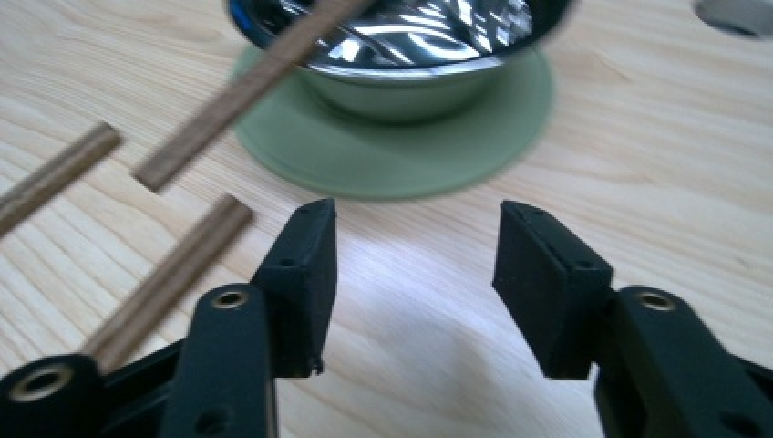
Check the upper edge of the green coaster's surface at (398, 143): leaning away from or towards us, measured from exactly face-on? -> away from us
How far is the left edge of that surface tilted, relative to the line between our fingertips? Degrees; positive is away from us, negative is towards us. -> 3
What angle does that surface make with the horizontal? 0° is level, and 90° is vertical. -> 2°
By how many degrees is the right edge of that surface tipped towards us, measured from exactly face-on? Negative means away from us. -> 1
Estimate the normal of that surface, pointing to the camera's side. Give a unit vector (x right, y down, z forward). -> (-0.04, -0.53, -0.85)
